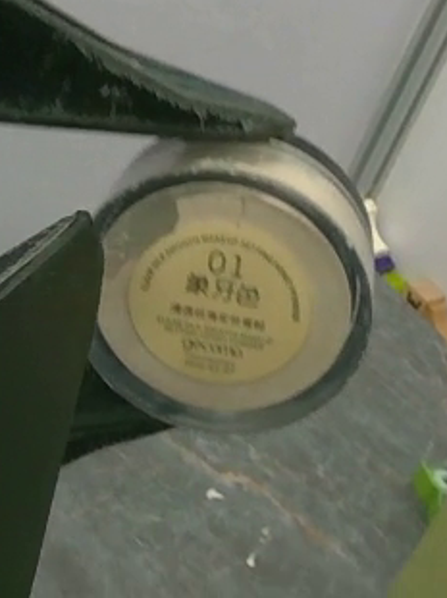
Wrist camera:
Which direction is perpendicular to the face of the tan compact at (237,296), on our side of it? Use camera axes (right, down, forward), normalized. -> (-0.15, 0.45, -0.88)
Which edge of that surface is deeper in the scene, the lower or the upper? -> Lower
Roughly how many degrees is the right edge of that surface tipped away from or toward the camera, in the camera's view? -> 9 deg toward
